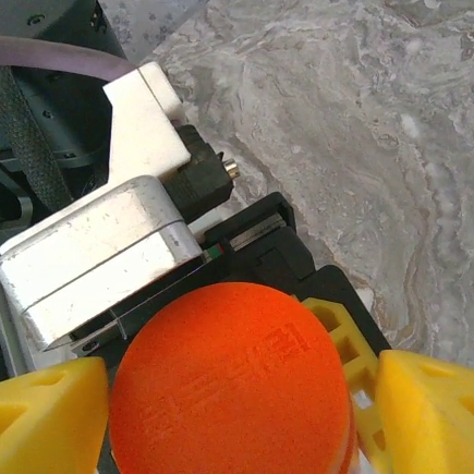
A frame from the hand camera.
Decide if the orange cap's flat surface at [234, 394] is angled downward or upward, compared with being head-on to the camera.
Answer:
upward
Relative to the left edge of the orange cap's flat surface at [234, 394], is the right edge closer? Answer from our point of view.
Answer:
yes
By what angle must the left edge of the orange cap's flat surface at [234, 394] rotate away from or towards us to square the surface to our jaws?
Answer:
turn it towards us by 10 degrees
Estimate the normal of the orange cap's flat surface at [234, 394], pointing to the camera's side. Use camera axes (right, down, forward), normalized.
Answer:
[-0.18, -0.52, -0.83]
